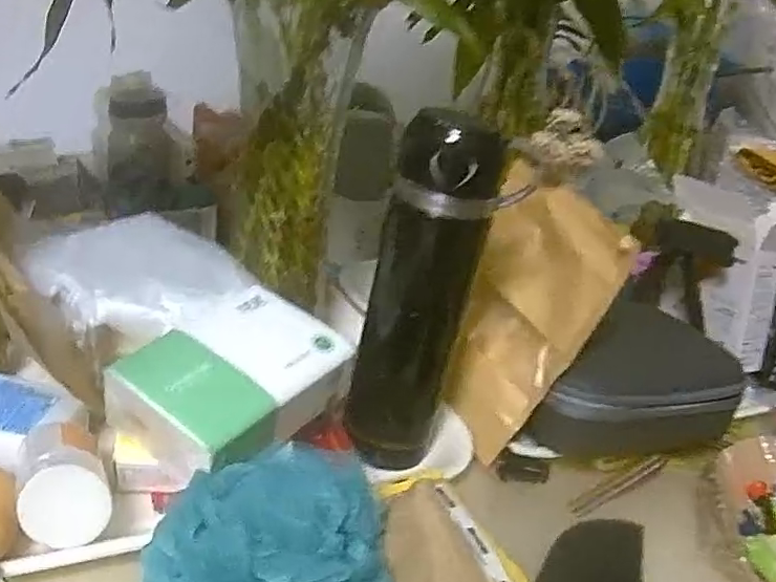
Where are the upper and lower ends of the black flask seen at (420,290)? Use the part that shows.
(454,111) and (379,470)
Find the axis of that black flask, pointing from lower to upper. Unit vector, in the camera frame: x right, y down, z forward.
x=0.17, y=-0.88, z=-0.44
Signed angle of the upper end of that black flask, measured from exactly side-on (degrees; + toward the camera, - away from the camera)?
27
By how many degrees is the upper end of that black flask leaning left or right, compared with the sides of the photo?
right by 12 degrees
